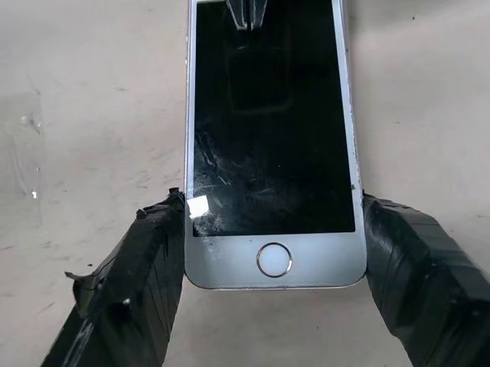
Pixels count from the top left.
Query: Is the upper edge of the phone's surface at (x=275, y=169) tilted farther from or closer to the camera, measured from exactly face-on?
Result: farther
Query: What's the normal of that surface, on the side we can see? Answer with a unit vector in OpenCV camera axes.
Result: [-0.10, -0.22, -0.97]
